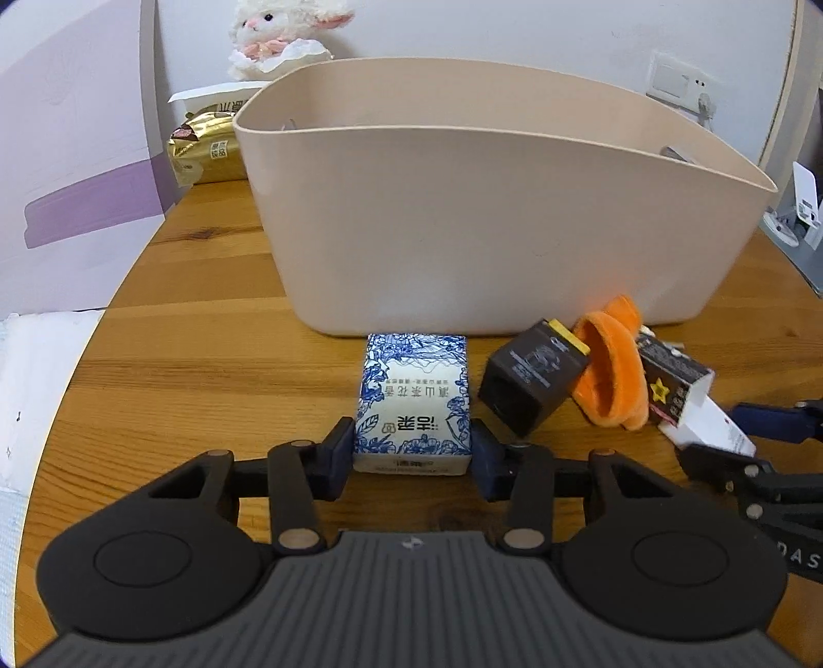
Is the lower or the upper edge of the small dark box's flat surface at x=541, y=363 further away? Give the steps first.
Normal (right, down, forward): [0.02, -0.65, -0.76]
Result: the upper edge
